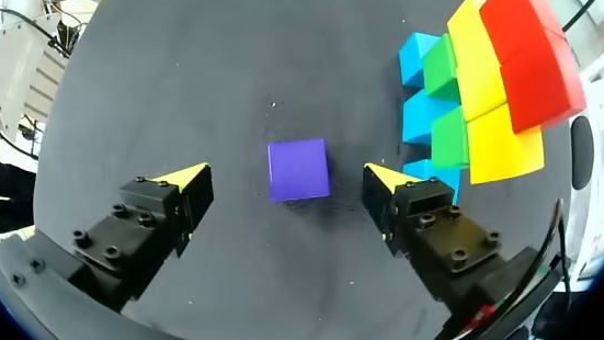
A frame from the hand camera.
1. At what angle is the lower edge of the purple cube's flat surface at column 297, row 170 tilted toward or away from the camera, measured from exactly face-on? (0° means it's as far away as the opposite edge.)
Toward by 3°.
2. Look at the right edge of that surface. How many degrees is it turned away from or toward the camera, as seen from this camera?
Away by 2°.
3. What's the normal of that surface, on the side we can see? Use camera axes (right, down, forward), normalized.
[0.06, -0.06, -1.00]
